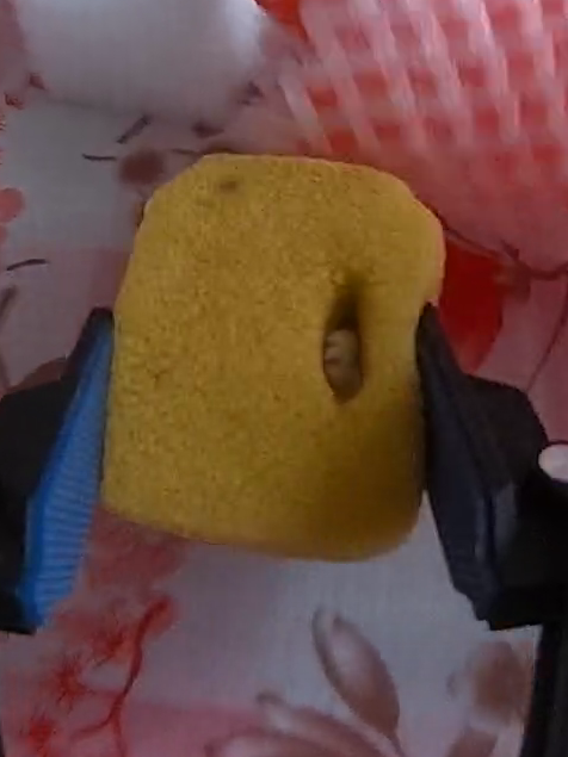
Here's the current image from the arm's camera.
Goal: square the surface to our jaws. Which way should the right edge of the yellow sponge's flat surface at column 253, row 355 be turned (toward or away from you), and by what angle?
Turn it 4° away from me
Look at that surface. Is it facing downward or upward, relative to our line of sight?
Upward
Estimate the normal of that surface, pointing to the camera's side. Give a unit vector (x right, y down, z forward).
[-0.03, -0.32, -0.95]
